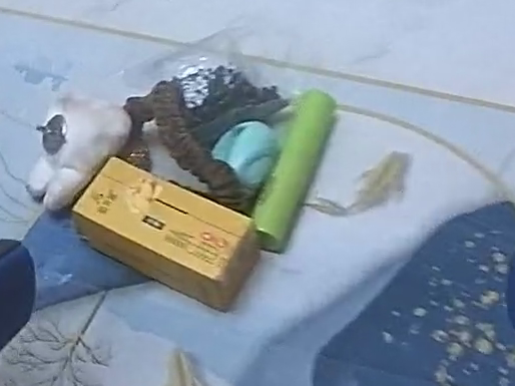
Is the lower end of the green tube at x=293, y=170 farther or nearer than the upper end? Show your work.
Ends: lower x=264, y=248; upper x=322, y=91
Axis, upper to lower (right, down, forward): (-0.32, 0.81, -0.50)
Result: Nearer
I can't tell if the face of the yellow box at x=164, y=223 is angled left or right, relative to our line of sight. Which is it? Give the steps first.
Normal (right, down, forward): (-0.09, -0.51, -0.86)
Result: Left
